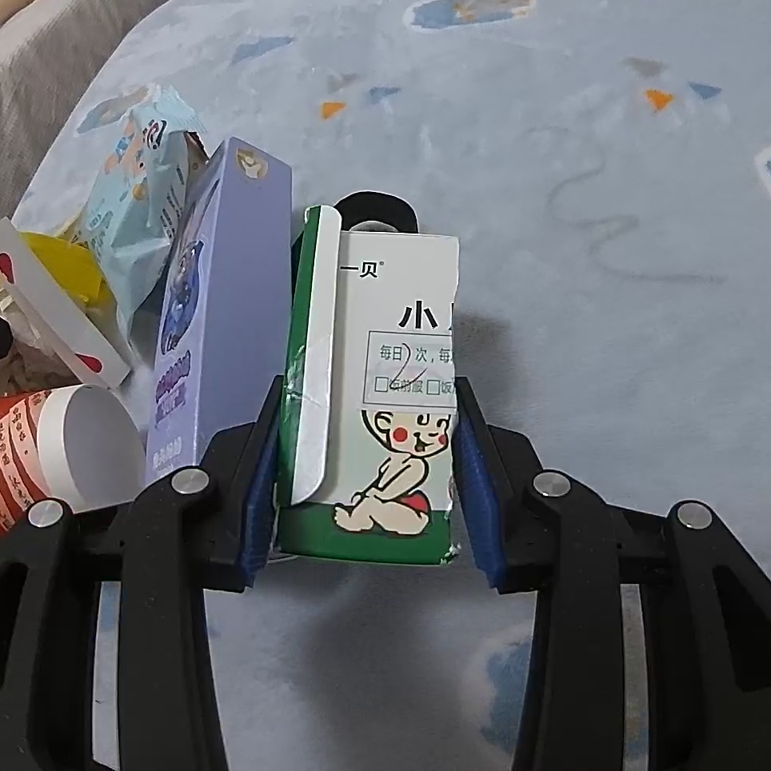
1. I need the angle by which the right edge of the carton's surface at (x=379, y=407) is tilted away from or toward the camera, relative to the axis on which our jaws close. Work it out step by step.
Normal (right, down, forward): x=0.03, y=-0.29, z=-0.96
Line between the fingertips: x=1.00, y=0.00, z=0.03
Result: 0°
